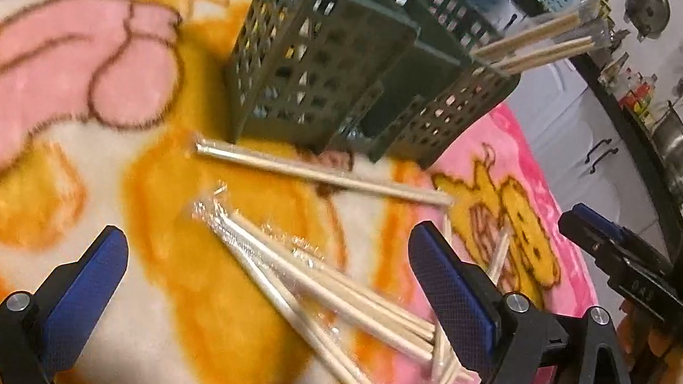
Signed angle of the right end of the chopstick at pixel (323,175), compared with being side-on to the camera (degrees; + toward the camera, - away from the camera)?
-34

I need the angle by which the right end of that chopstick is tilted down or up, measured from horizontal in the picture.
13° down

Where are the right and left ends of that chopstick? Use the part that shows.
(452,202) and (193,145)

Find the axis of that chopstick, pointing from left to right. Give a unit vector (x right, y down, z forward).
x=0.83, y=0.17, z=0.54

